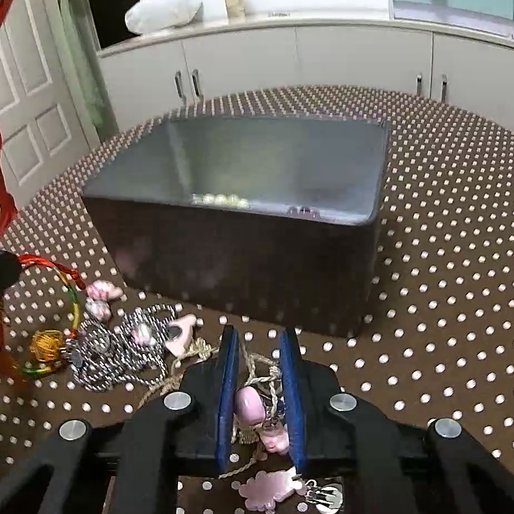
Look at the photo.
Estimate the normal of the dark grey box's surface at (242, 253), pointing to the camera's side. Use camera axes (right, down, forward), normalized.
(-0.36, 0.67, -0.65)
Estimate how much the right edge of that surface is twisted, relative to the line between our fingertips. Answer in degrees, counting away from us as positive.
-21
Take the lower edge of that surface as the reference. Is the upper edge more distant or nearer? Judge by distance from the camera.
nearer
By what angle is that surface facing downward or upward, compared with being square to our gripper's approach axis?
31° downward
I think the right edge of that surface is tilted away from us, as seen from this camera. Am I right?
no
